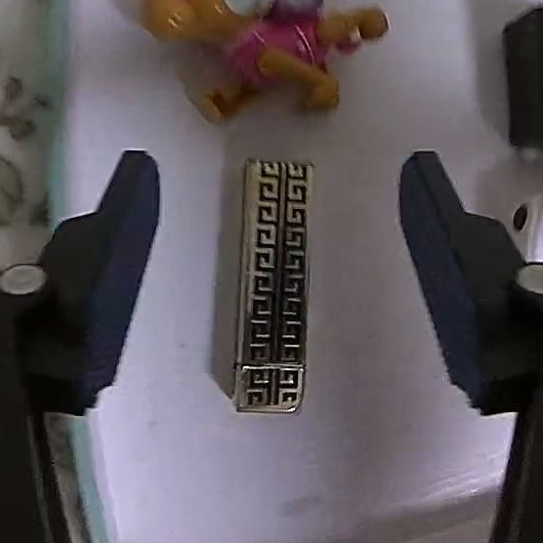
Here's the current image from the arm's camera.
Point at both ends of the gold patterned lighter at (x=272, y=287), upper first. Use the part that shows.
(x=274, y=160) and (x=270, y=412)

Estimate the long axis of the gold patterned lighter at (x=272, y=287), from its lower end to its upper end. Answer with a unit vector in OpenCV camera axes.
x=0.01, y=-1.00, z=-0.01

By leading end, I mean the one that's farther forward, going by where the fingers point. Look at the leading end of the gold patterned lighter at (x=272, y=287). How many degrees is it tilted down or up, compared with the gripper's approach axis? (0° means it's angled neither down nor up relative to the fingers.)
Up by 50 degrees

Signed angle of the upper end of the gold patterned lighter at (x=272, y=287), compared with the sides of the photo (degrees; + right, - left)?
1

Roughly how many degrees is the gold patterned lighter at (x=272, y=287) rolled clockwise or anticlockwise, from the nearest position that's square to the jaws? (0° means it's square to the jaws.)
Clockwise by 1 degree

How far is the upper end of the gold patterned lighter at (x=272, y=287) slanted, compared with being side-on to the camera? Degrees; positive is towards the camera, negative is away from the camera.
2

